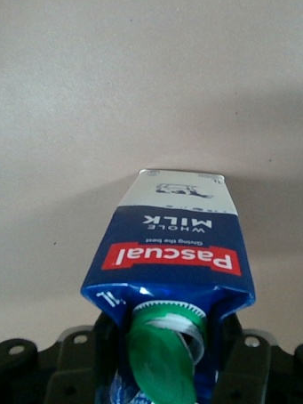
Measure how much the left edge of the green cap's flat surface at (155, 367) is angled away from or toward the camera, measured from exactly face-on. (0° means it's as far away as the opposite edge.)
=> 21° away
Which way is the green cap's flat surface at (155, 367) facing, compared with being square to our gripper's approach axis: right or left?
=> left
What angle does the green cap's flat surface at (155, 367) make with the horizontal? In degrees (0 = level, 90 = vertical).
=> 21°
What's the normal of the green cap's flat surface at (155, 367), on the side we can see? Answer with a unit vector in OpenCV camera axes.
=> [-0.34, 0.02, -0.94]
